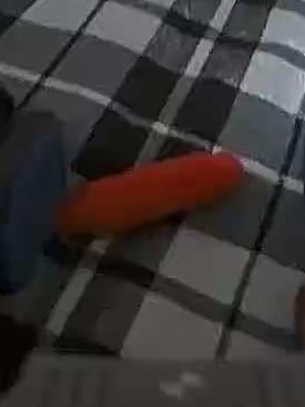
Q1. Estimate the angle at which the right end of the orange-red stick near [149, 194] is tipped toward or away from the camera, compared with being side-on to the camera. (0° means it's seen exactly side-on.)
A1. Away by 24 deg

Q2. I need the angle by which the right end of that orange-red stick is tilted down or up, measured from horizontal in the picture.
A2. Up by 17 deg

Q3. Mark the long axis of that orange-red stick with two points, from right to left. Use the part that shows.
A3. [243, 165] and [54, 221]

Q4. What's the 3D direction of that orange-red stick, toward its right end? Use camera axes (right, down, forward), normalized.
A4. [0.87, -0.27, 0.40]

